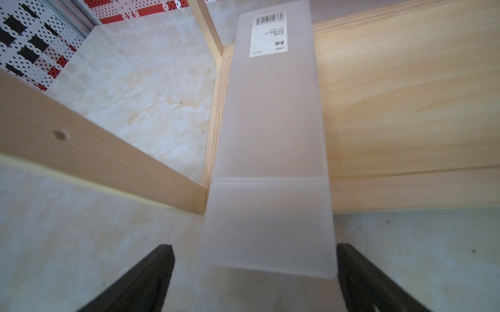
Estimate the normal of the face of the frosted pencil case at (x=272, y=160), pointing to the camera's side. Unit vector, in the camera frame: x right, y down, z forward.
x=-0.24, y=-0.41, z=-0.88
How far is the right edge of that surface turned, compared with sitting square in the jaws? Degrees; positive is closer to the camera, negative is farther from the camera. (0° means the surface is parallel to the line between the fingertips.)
13
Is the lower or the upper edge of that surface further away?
upper
